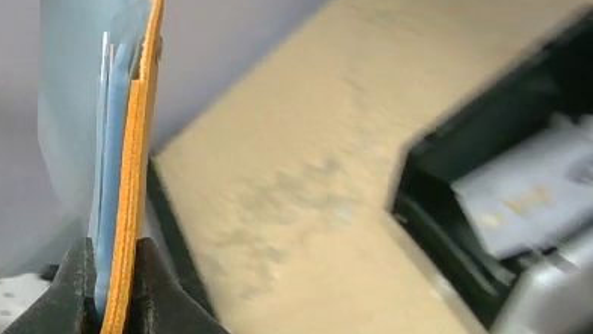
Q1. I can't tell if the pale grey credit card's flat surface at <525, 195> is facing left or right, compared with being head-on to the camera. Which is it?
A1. Left.

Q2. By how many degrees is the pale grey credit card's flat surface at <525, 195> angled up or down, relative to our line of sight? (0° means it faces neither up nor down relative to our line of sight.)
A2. Up by 27°.

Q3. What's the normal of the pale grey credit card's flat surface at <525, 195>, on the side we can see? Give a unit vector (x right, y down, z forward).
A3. (-0.46, -0.48, -0.75)

